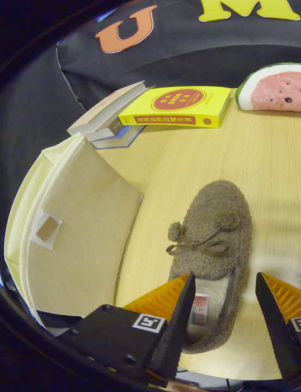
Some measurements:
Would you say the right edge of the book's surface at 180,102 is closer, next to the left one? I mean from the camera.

yes

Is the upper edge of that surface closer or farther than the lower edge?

farther

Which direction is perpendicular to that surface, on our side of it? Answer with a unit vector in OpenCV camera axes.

[-0.36, -0.43, -0.83]

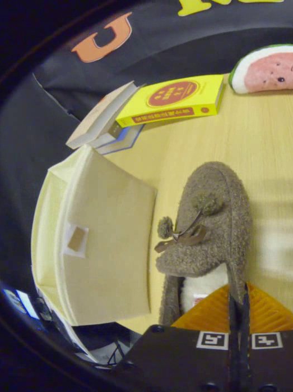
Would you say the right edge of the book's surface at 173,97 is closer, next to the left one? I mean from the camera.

yes

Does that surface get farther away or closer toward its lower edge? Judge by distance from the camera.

closer

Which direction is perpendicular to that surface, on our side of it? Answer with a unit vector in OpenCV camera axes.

[-0.49, -0.33, -0.80]

